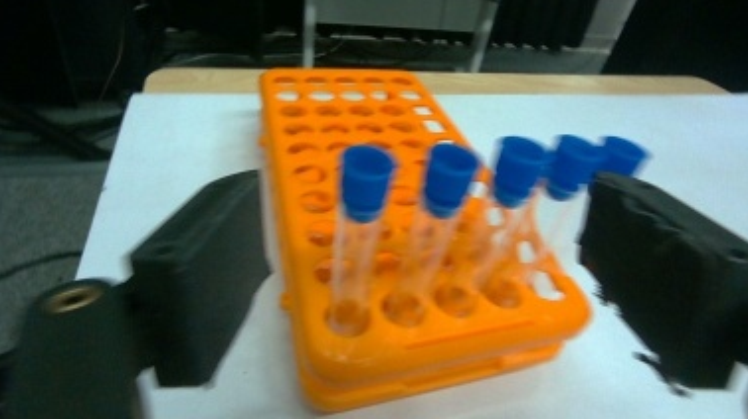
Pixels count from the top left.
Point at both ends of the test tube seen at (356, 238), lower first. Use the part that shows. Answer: (344, 335) and (368, 146)
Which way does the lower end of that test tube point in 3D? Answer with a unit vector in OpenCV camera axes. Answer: (-0.11, 0.74, 0.67)
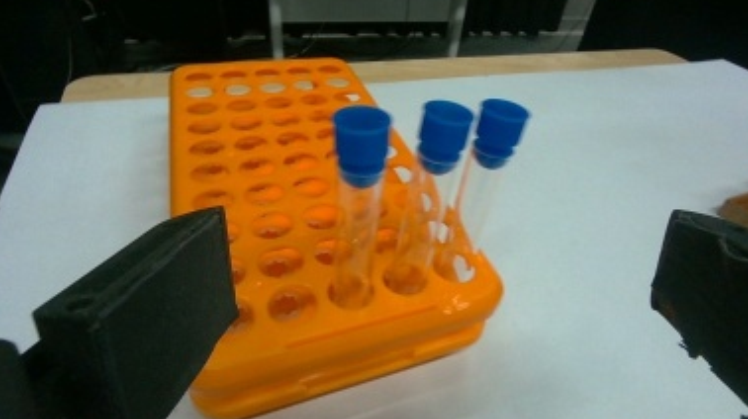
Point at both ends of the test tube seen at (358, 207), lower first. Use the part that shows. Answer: (350, 307) and (365, 106)
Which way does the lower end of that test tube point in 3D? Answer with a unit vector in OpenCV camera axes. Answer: (-0.08, 0.71, 0.70)
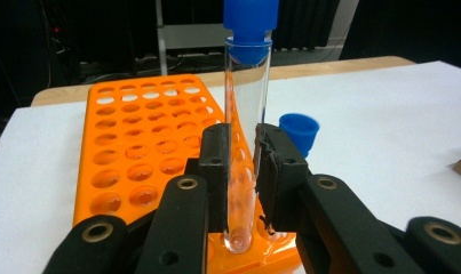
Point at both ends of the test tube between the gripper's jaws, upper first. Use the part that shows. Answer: (250, 38) and (238, 253)
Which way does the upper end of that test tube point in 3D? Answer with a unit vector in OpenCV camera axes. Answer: (0.02, -0.90, -0.43)
